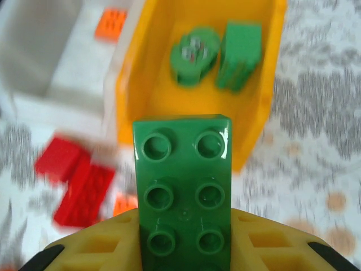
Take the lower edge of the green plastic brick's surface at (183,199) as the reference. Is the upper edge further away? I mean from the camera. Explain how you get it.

Normal (right, down, forward): [-0.02, 0.10, -1.00]
Result: No.

